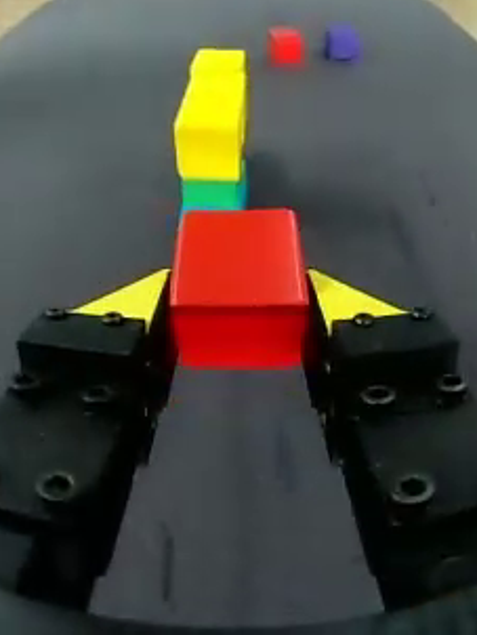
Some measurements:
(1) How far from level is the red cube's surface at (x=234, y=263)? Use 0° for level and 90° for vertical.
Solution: 2 degrees
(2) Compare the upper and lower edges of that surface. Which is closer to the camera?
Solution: the lower edge
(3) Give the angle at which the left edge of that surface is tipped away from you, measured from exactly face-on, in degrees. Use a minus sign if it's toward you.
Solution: 0
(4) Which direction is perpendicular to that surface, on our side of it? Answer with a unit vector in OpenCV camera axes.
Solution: x=0.00, y=-0.57, z=-0.82
